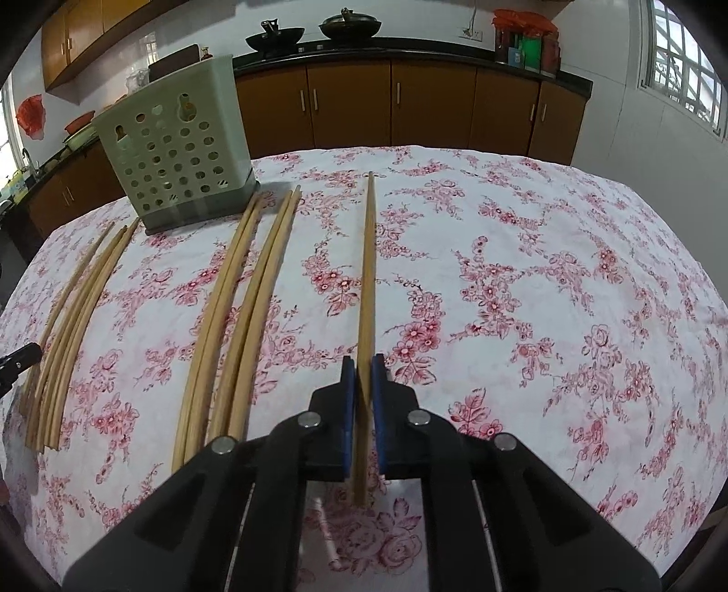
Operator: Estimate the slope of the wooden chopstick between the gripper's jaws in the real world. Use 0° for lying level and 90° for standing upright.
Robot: 0°
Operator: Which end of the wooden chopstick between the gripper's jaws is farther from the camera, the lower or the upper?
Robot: the upper end
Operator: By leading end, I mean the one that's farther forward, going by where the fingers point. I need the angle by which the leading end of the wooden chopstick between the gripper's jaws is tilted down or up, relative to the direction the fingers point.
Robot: up by 35°
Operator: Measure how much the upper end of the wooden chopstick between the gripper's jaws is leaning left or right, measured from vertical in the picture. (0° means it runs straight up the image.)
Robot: right by 2°
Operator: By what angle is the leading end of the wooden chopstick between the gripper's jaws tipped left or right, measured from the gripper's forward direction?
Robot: right by 3°
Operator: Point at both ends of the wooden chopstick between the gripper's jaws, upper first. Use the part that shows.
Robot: (371, 171) and (359, 506)
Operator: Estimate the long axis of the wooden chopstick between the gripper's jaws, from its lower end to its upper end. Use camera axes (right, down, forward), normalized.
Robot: [0.03, -0.76, 0.64]
